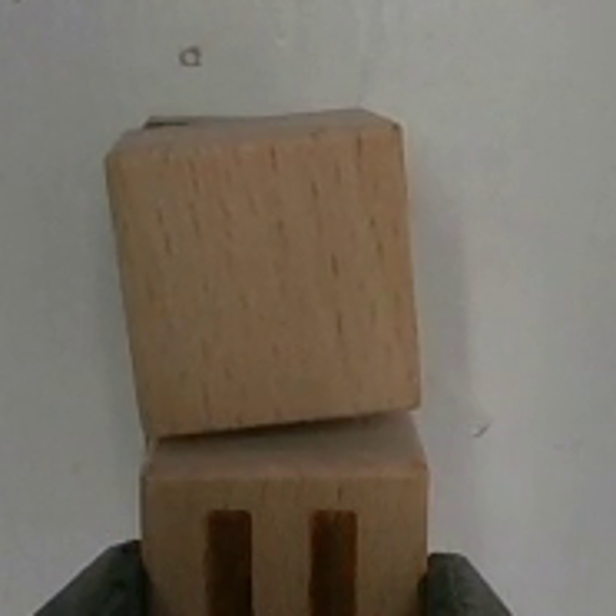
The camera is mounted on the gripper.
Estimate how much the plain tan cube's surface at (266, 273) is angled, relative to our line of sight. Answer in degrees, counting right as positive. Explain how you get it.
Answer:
Normal (right, down, forward): [0.08, 0.19, -0.98]
Result: 3
